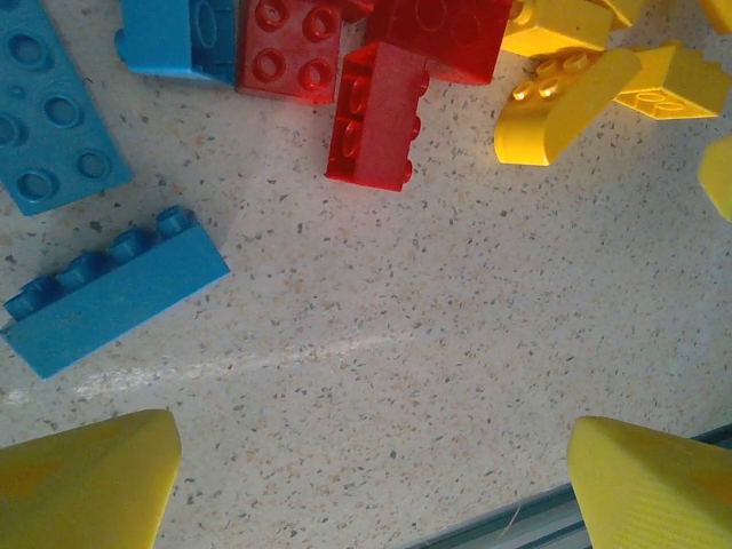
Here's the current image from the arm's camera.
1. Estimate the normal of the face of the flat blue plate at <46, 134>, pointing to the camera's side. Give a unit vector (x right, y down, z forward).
(0.43, 0.26, -0.87)
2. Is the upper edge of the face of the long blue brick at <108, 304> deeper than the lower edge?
Nope
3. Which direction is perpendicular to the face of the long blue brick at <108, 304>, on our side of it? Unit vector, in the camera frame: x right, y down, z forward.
(0.38, 0.22, -0.90)
